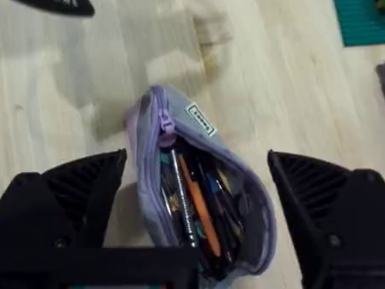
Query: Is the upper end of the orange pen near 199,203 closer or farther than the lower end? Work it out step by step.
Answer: Ends: upper 179,154; lower 220,256
Axis, lower to upper (right, down, forward): x=-0.37, y=-0.92, z=-0.09
Result: closer
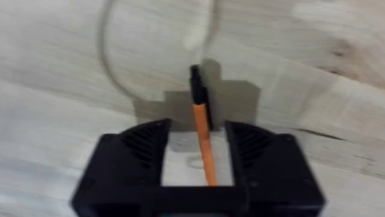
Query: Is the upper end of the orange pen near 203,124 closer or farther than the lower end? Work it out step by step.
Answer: Ends: upper 195,65; lower 211,185
Axis, lower to upper (right, down, forward): x=-0.13, y=-0.84, z=-0.53
Result: closer
